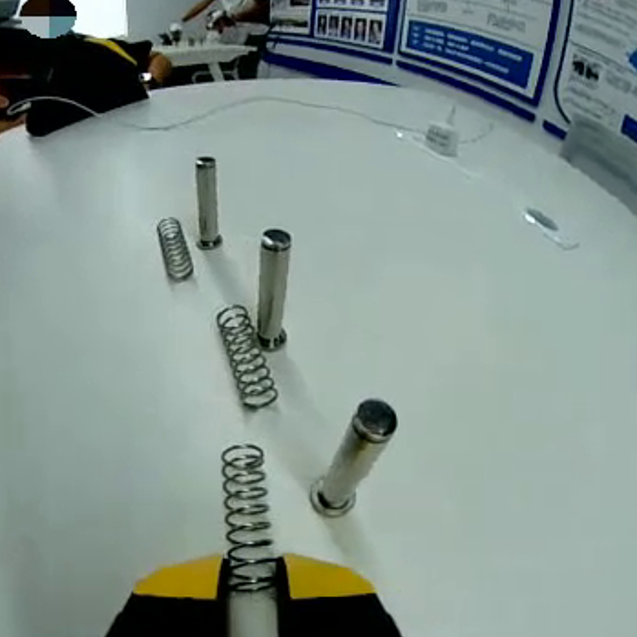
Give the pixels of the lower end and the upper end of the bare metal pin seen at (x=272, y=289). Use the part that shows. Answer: (x=268, y=349) and (x=276, y=228)
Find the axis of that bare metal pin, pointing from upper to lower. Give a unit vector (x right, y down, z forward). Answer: (-0.14, 0.71, 0.69)
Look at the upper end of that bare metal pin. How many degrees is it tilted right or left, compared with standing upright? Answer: 0°.
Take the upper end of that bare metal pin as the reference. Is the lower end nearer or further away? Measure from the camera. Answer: Further away.
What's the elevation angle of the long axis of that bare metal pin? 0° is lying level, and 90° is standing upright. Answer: 89°.
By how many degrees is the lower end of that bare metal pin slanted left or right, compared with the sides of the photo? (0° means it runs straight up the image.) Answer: 4° left.
